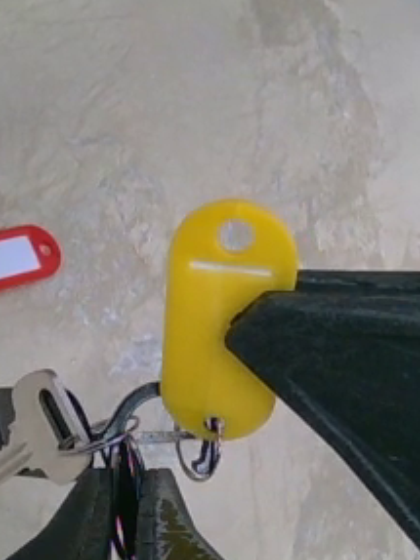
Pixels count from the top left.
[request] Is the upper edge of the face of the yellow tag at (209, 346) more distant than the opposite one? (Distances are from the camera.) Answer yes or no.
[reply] No.
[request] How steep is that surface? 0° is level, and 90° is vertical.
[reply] 60°.
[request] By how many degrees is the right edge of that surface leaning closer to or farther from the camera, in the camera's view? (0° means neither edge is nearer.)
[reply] Closer to the camera by 7°.
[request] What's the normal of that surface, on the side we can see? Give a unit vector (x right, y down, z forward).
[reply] x=-0.11, y=0.40, z=-0.91
